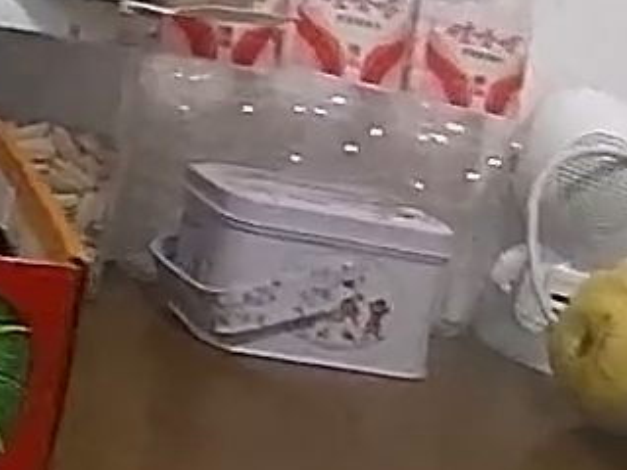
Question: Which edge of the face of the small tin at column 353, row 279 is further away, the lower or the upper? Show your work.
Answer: Normal (right, down, forward): (0.38, 0.19, -0.91)
Result: Lower

